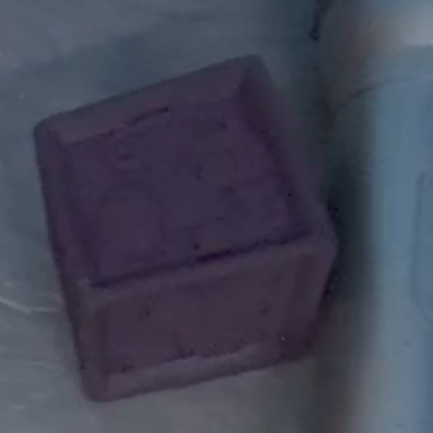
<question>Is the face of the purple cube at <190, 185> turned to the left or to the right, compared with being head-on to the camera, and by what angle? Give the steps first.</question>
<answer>Normal (right, down, forward): x=0.03, y=-0.51, z=-0.86
Result: to the right by 1 degree</answer>
